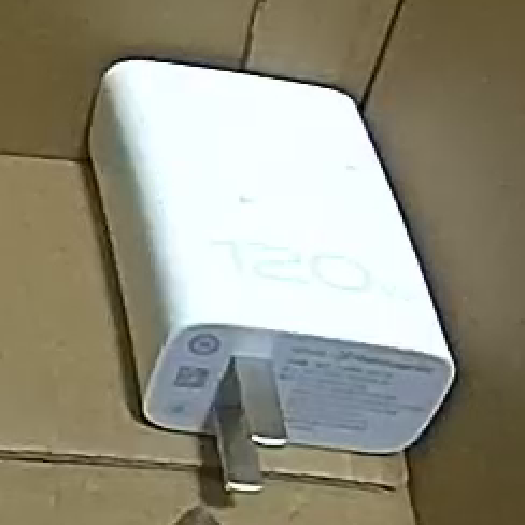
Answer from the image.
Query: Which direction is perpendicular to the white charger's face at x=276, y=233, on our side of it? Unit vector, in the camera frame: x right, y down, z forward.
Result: x=0.28, y=-0.67, z=-0.69
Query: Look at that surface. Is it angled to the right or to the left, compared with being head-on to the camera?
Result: right
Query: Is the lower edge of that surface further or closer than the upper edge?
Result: closer
